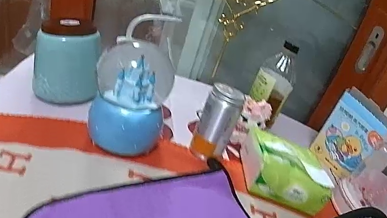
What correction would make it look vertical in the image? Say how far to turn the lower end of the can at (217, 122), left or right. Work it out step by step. Ends: lower (203, 158); upper (230, 86)
Result: turn it right by 21°
